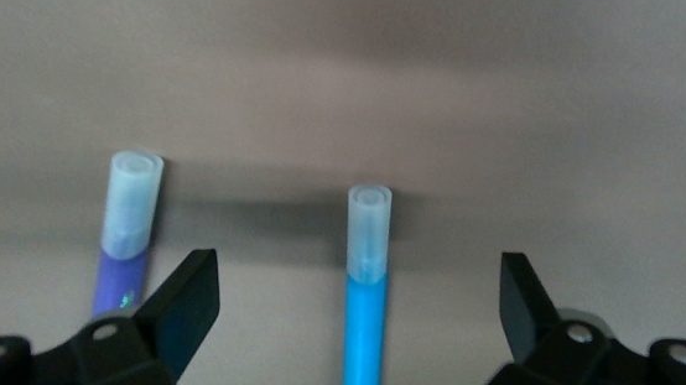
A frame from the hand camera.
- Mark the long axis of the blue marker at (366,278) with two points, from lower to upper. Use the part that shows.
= (361,384) and (370,185)
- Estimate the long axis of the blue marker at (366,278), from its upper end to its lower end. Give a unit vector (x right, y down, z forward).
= (-0.01, 0.86, 0.52)
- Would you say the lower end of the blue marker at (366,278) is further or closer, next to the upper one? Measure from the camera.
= further
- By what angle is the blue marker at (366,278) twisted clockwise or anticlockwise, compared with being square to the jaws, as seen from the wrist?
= clockwise by 4°
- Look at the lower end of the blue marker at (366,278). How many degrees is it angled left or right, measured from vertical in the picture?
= left by 2°
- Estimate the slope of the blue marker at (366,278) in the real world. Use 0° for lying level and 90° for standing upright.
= 3°
